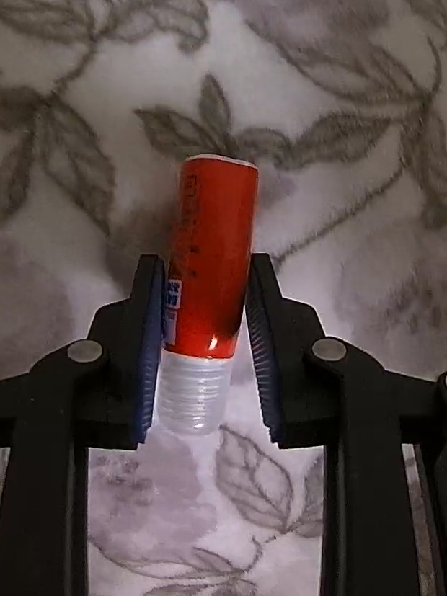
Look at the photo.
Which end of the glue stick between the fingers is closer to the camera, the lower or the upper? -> Upper.
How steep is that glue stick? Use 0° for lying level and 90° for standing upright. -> 3°.
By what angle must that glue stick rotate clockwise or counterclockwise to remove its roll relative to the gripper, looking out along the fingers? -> Turn it CCW by 7°.
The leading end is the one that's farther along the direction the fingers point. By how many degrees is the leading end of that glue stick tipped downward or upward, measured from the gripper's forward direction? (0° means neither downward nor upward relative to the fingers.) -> Up by 71°.
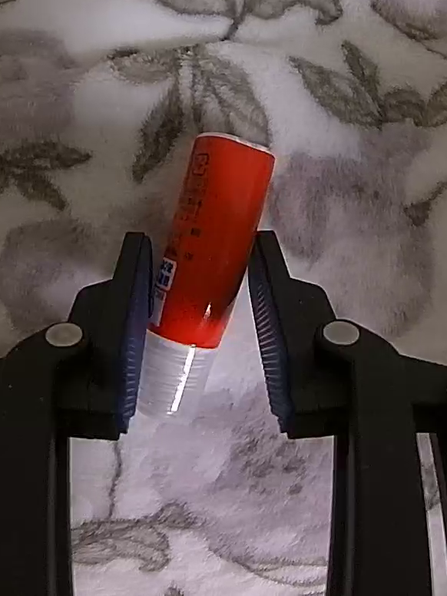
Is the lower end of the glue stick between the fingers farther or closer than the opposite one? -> Farther.
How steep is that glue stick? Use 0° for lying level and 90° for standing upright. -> 12°.
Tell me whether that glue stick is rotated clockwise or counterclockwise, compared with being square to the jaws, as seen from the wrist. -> CW.
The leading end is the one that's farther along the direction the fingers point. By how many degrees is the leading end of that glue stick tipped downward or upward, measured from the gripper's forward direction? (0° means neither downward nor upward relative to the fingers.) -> Up by 71°.
